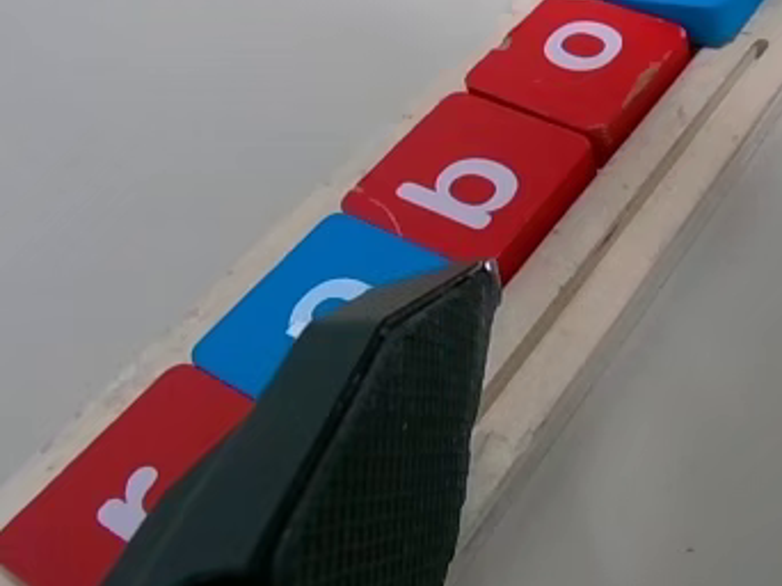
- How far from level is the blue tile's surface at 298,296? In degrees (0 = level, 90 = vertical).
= 0°.
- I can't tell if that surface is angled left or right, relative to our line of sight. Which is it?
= Left.
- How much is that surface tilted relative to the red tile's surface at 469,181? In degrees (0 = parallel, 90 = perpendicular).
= 4°.
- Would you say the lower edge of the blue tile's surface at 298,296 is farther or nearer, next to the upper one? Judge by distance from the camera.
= Nearer.
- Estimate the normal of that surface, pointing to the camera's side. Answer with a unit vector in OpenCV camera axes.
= [-0.30, -0.58, -0.75]
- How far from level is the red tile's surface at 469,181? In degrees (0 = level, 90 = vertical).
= 4°.
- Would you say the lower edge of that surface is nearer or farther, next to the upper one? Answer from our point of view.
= Nearer.
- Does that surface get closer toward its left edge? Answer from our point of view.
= No.
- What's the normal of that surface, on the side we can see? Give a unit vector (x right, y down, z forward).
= [-0.24, -0.61, -0.75]
